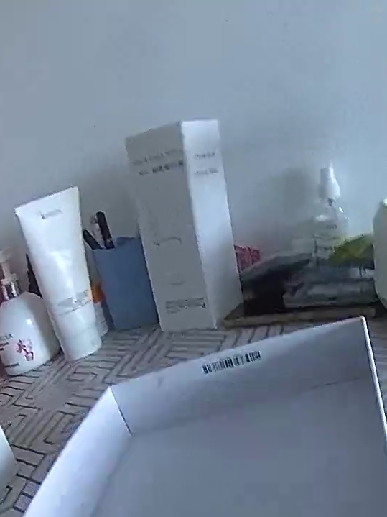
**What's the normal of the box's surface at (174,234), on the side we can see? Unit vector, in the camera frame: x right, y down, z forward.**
x=-0.52, y=0.26, z=-0.81

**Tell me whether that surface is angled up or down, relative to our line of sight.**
Down.

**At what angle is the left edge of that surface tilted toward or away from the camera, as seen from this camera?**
34 deg away.

